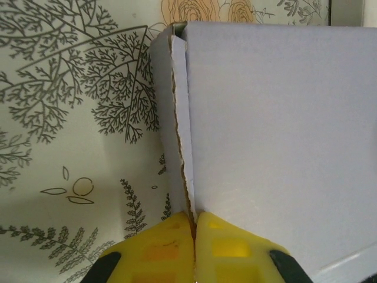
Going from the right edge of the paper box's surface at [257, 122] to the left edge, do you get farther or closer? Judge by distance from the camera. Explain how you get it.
Normal (right, down, forward): [0.48, 0.18, -0.86]
Result: closer
